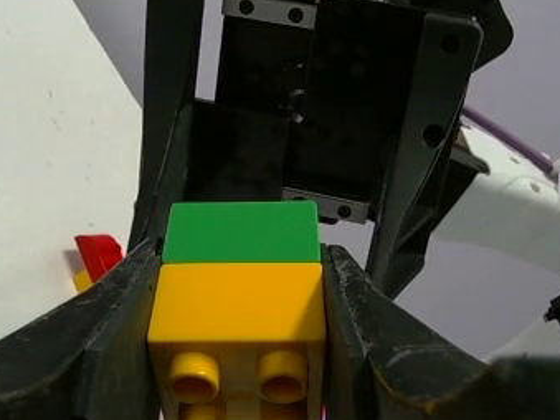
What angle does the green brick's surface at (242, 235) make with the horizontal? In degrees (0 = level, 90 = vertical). 54 degrees
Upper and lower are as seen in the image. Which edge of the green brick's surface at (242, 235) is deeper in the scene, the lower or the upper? The upper edge
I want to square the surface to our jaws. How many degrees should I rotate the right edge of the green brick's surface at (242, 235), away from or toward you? Turn it 1 degree away from me
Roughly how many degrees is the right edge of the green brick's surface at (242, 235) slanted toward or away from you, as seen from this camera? 5 degrees toward me
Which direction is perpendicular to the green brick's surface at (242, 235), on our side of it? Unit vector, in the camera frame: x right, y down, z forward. (-0.02, -0.74, -0.68)
